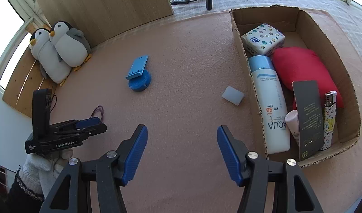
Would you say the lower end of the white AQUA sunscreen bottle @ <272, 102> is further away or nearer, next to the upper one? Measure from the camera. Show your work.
Ends: lower <280, 152>; upper <257, 55>
Axis, upper to lower (right, down, forward): (-0.03, 0.92, -0.39)
Result: nearer
